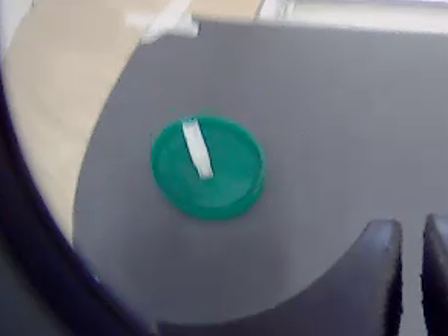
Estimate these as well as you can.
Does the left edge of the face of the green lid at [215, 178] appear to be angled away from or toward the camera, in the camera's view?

Away.

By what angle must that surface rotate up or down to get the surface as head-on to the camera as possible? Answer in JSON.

{"turn": "down", "degrees": 39}

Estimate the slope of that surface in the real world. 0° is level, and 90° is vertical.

1 degree.

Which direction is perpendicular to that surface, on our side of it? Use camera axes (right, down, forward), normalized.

x=-0.19, y=-0.63, z=-0.75

